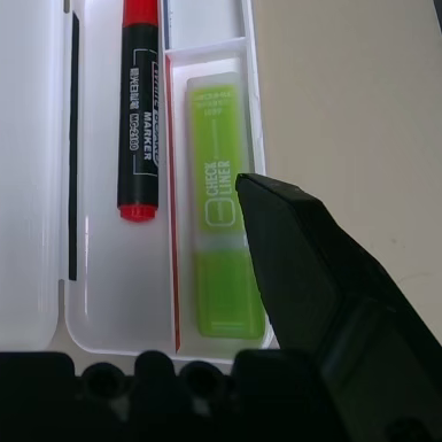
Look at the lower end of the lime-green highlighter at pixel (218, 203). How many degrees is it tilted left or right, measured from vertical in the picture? right by 2 deg
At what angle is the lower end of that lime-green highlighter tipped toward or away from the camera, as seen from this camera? toward the camera by 11 deg
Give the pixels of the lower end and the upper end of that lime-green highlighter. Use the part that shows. (223, 337) and (213, 74)
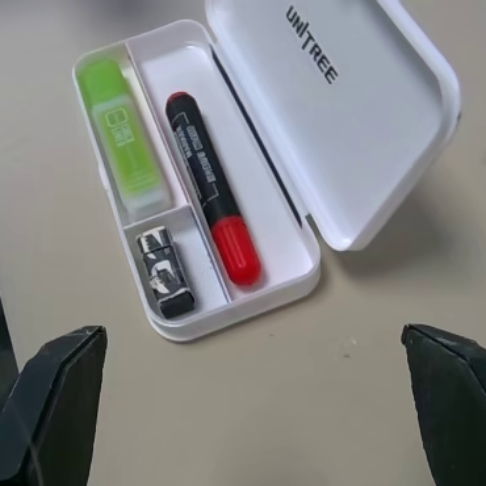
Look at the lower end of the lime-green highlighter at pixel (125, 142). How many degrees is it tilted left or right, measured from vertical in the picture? right by 19 deg
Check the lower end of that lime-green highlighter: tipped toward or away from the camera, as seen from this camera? toward the camera
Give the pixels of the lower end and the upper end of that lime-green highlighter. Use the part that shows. (150, 215) and (96, 61)
